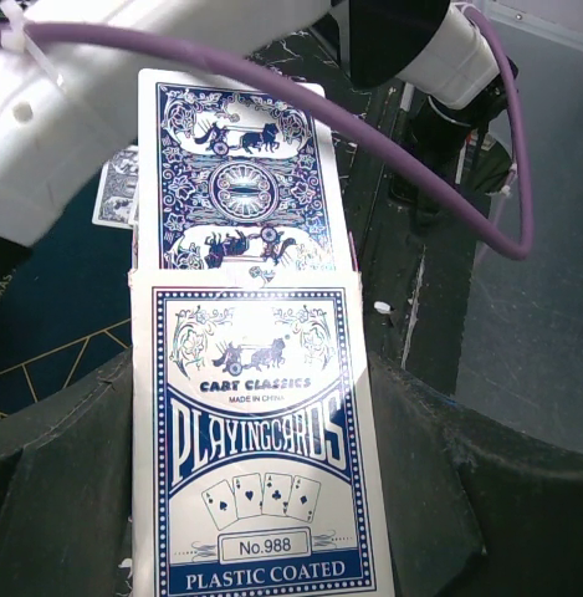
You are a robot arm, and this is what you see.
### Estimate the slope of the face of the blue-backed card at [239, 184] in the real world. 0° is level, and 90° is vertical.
3 degrees.

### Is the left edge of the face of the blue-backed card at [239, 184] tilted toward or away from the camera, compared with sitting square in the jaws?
Toward.

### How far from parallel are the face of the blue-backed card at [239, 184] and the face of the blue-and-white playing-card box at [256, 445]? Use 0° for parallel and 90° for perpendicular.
3 degrees.

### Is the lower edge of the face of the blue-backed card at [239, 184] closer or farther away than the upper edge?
Closer.

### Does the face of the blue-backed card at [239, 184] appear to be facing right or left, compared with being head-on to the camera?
Right.

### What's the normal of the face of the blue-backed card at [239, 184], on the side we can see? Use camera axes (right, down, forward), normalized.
x=0.26, y=-0.34, z=-0.91

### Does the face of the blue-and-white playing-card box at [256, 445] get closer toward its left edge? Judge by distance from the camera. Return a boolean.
True

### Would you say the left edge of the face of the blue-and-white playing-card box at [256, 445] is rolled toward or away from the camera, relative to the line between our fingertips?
Toward.

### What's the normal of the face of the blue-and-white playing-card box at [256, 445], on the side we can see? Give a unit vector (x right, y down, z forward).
x=0.23, y=-0.29, z=-0.93

